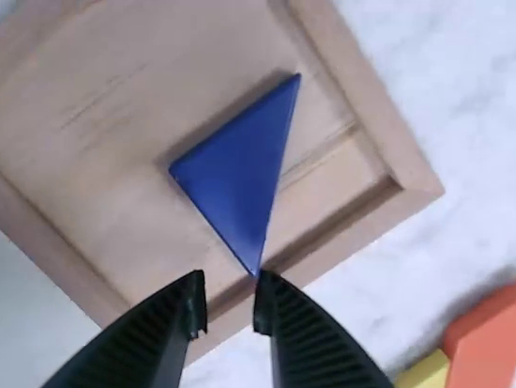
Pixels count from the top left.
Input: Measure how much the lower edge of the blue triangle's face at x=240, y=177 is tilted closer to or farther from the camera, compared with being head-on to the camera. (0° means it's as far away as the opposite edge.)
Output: farther from the camera by 12°
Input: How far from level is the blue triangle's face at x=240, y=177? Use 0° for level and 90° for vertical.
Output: 3°
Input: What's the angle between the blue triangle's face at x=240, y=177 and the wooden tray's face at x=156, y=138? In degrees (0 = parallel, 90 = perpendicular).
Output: 3°
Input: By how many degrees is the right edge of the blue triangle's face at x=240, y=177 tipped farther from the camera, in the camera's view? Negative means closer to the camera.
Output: 3
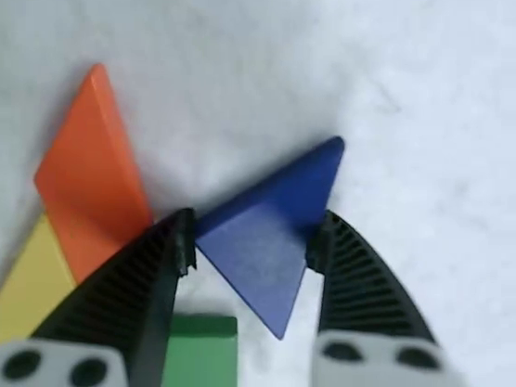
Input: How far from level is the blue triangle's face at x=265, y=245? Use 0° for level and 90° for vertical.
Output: 5°
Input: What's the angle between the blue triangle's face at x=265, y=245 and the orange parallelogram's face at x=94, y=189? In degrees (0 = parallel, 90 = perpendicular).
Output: 5°
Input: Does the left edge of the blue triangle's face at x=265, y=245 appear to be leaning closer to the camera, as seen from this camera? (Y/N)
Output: Y
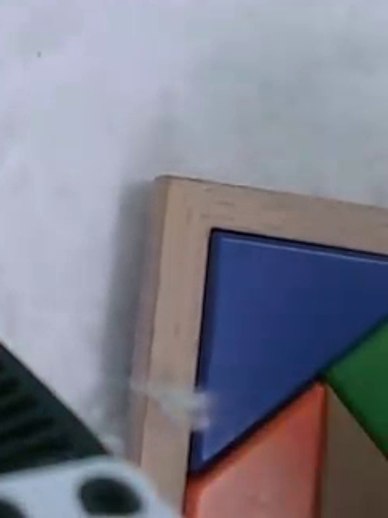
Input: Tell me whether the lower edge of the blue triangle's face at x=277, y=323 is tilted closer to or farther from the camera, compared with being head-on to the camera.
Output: farther from the camera
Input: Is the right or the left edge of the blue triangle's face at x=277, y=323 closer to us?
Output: the left edge
